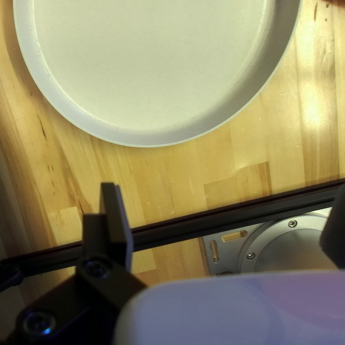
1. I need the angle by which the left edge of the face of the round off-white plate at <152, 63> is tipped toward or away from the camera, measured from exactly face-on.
10 deg toward the camera
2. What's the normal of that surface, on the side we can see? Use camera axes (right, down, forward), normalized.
[0.22, 0.28, -0.93]
